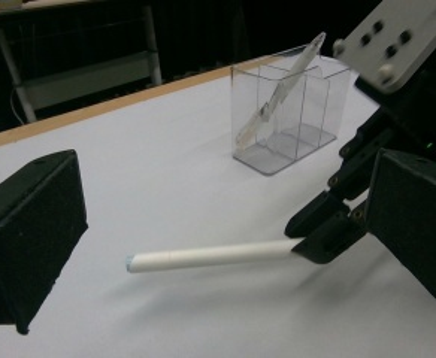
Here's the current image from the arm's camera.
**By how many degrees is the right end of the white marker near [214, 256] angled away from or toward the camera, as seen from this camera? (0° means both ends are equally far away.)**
1° away from the camera.

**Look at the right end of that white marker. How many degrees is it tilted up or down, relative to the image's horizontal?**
6° up.

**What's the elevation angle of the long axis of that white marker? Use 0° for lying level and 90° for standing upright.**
1°.

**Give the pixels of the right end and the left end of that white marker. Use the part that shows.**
[303, 247] and [126, 264]

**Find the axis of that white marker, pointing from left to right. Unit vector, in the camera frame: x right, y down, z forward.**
x=0.99, y=-0.09, z=0.05

